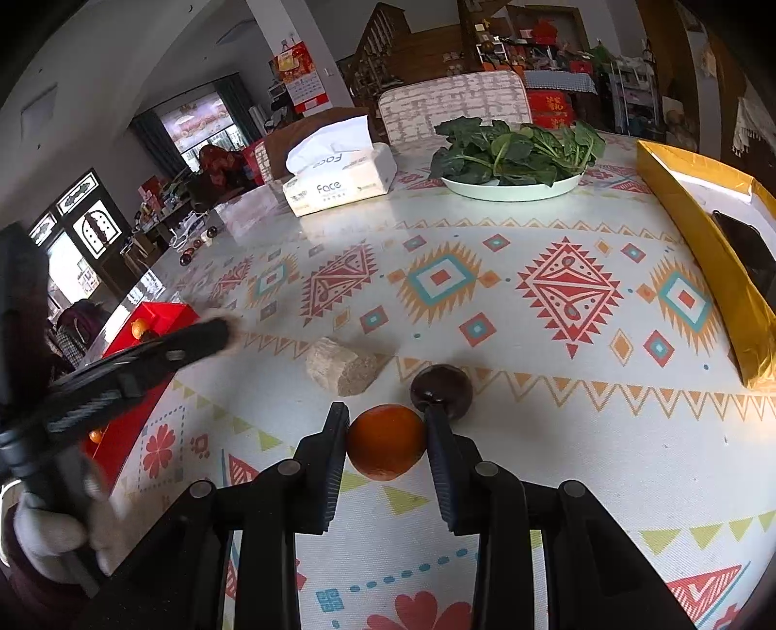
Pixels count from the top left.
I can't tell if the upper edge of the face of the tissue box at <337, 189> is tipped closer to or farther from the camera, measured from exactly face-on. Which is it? closer
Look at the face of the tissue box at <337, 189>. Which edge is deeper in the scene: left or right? left
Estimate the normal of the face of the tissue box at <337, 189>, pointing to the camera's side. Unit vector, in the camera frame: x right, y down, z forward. (-0.21, 0.71, -0.67)
